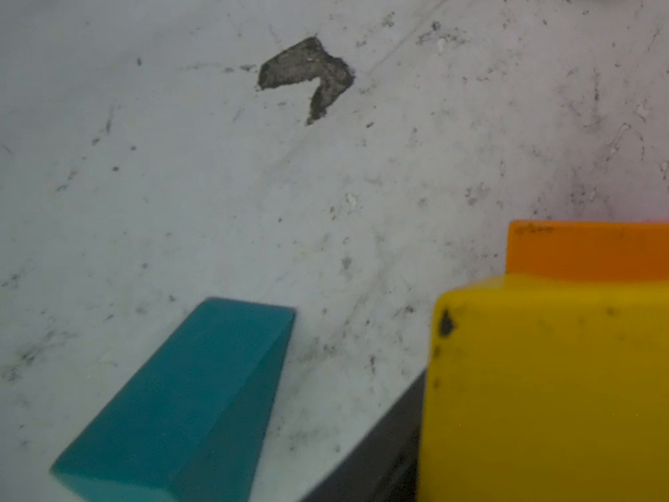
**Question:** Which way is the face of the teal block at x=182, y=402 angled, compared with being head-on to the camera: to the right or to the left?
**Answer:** To the left.

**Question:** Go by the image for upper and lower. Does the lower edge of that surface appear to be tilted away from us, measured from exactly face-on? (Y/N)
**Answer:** N

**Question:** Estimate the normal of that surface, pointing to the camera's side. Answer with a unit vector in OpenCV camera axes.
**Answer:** x=-0.29, y=-0.66, z=-0.69

